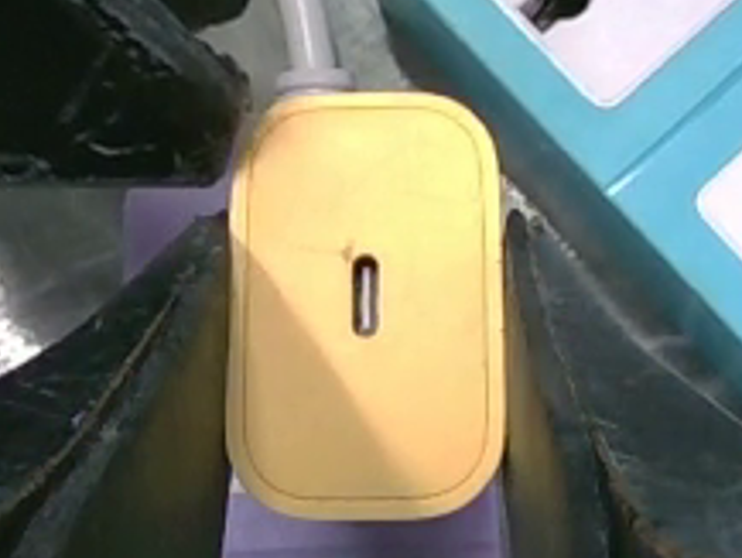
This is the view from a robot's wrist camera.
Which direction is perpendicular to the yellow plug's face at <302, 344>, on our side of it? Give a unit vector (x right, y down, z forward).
x=-0.07, y=-0.17, z=-0.98

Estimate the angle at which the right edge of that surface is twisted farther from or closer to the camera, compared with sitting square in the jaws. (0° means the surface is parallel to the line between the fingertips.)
2 degrees closer to the camera

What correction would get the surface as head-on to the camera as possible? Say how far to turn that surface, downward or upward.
Turn it 7 degrees downward

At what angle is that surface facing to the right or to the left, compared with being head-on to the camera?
7 degrees to the left

